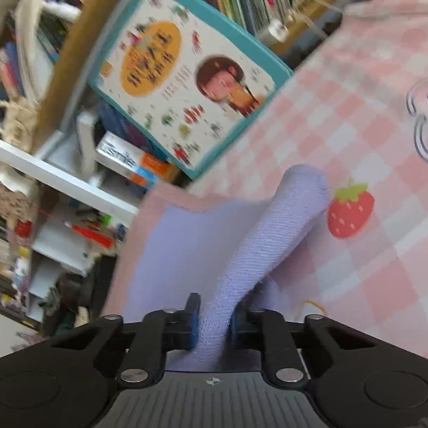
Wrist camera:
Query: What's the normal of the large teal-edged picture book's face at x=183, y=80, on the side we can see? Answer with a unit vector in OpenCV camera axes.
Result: (-0.35, 0.51, -0.79)
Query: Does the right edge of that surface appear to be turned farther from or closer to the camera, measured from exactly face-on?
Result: closer
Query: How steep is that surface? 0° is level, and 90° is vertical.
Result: 68°
